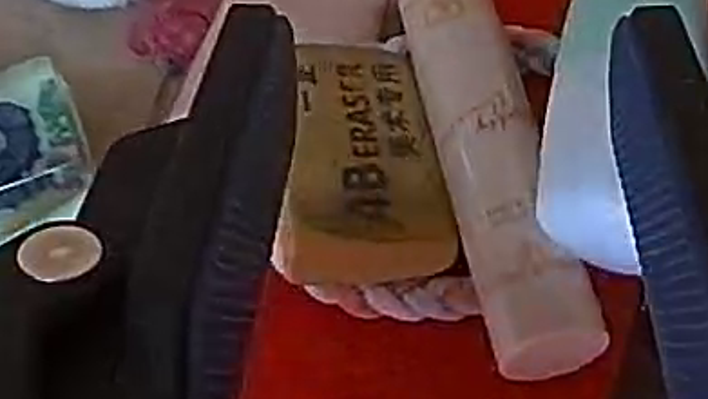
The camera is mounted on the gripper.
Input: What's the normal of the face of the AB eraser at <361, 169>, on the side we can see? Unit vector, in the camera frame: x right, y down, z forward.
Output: [0.06, -0.53, -0.84]
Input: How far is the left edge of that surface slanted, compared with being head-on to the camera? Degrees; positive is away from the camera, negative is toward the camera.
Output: -4
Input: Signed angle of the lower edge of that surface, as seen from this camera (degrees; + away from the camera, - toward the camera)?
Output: -34
